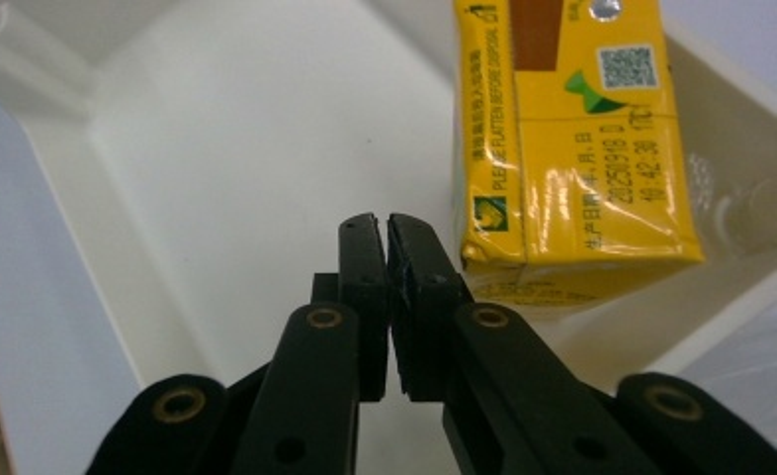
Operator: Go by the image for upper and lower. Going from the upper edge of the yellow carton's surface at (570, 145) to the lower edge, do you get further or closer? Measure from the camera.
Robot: closer
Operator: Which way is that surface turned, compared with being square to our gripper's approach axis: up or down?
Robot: up
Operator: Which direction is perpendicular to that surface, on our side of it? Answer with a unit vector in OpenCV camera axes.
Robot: [-0.10, -0.23, -0.97]
